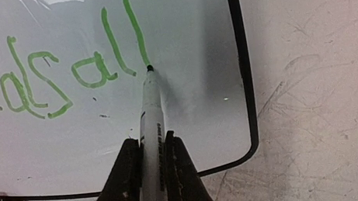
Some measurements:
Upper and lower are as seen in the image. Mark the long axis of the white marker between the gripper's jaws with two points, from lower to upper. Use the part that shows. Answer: (153, 200) and (151, 65)
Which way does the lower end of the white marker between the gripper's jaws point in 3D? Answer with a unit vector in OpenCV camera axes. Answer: (0.10, 0.47, -0.88)
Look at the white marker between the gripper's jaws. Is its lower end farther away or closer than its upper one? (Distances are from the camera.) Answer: Closer
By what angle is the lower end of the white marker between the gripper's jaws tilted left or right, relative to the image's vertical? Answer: 1 degree right
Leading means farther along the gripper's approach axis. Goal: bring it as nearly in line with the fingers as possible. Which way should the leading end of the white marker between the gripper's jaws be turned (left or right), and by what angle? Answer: 0 degrees
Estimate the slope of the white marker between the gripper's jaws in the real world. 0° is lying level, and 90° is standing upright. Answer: 42 degrees
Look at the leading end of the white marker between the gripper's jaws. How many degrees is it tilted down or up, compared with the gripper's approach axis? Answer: 17 degrees down
